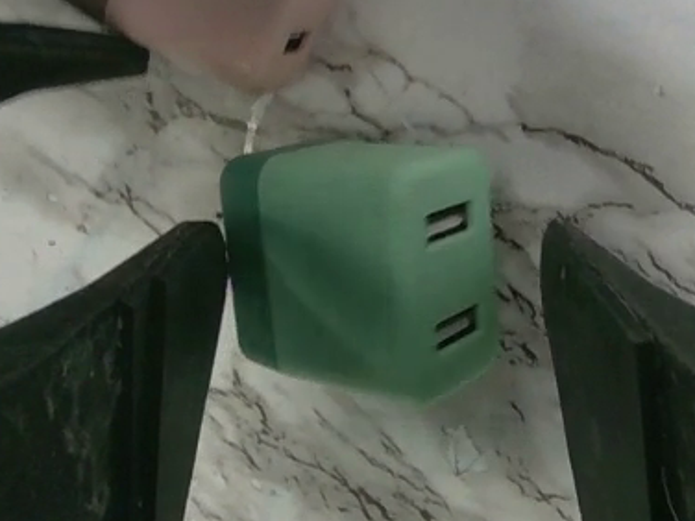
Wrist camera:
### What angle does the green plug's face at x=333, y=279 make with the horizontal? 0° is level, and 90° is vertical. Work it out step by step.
Normal (right, down, forward): [-0.56, 0.29, -0.77]
Up: [-0.29, 0.27, -0.92]
Result: 18 degrees

